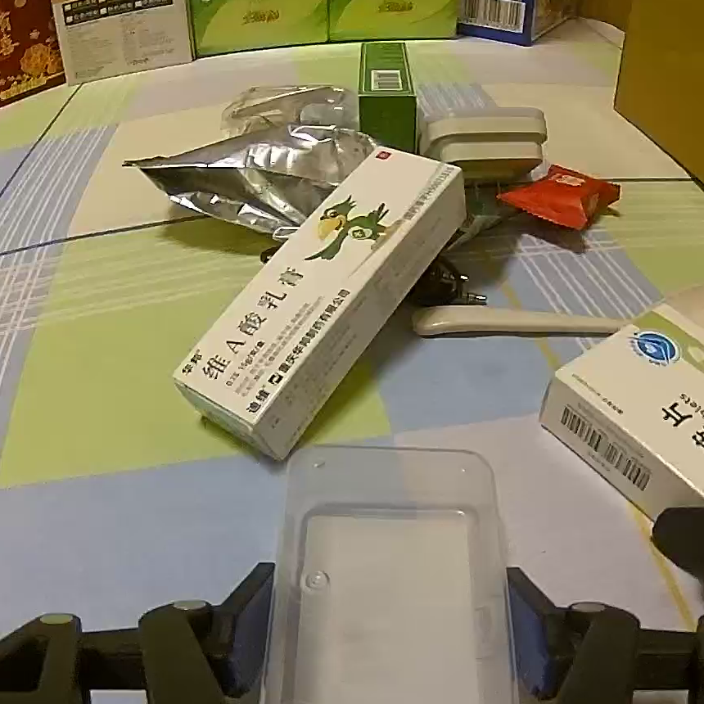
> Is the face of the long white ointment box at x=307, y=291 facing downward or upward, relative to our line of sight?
Upward.
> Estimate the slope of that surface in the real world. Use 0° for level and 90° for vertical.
15 deg.
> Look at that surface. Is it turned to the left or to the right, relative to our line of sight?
To the left.
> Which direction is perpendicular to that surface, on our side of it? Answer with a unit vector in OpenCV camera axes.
(-0.19, -0.55, -0.81)
